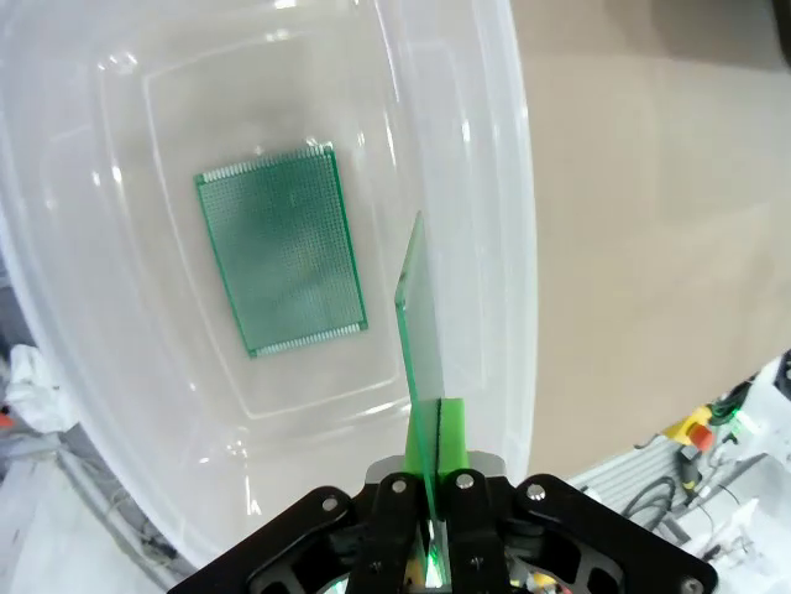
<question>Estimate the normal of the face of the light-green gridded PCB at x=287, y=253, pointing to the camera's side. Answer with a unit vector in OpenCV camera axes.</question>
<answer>[0.25, 0.38, -0.89]</answer>
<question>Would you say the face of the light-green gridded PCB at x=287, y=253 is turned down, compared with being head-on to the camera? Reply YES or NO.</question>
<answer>YES</answer>
